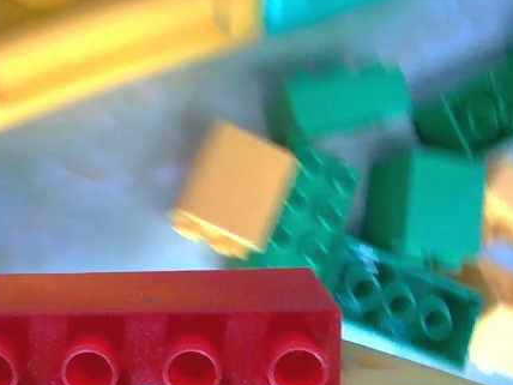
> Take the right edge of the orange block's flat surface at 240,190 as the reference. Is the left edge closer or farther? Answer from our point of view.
closer
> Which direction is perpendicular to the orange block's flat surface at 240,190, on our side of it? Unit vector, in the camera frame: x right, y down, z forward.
x=0.31, y=-0.11, z=-0.94
